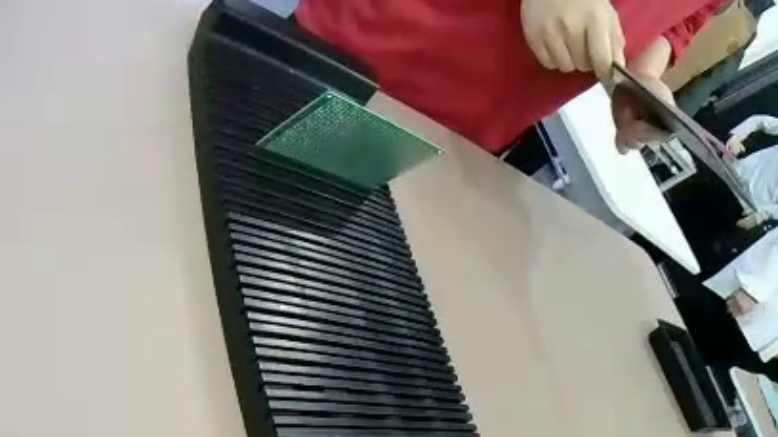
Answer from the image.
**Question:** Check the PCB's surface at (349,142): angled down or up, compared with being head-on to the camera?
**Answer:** down

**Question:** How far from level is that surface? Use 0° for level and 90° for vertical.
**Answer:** 81°

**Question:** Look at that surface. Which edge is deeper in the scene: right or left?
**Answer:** right

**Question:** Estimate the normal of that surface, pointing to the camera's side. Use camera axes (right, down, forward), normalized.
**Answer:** [0.15, 0.87, -0.48]

